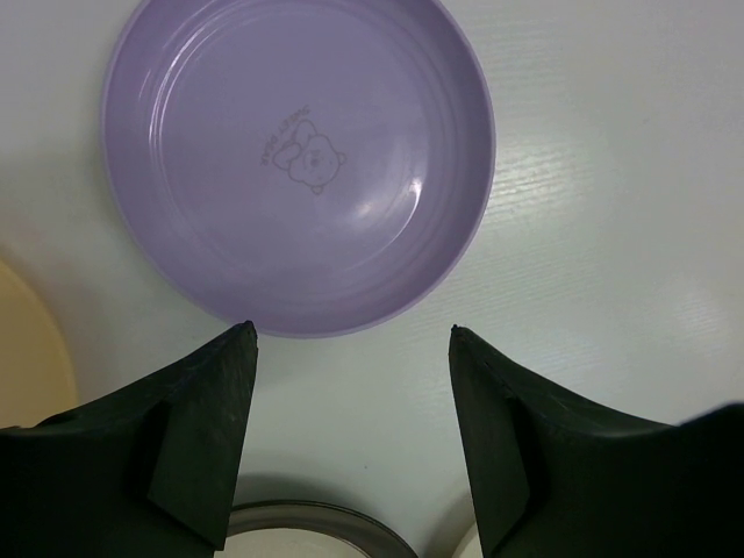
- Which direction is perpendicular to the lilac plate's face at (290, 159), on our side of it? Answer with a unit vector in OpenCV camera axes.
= [0.18, 0.17, -0.97]
